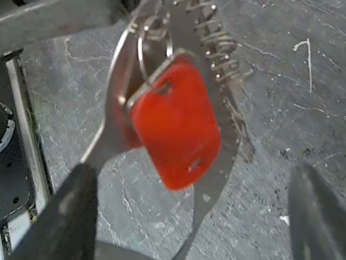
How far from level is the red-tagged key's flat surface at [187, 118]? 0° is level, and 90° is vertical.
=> 61 degrees
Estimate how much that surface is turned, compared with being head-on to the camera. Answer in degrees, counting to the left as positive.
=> -11
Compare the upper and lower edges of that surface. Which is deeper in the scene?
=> the lower edge
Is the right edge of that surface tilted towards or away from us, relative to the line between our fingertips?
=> away from us
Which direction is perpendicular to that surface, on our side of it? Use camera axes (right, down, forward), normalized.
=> (0.14, 0.52, -0.84)
